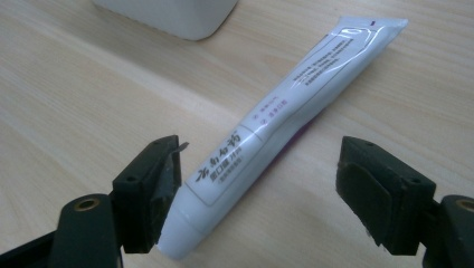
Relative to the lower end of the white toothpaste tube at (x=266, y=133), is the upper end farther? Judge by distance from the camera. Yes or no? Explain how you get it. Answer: Ends: upper (x=386, y=4); lower (x=158, y=247)
Axis, lower to upper (right, down, forward): x=0.68, y=-0.71, z=0.16
Result: Yes.
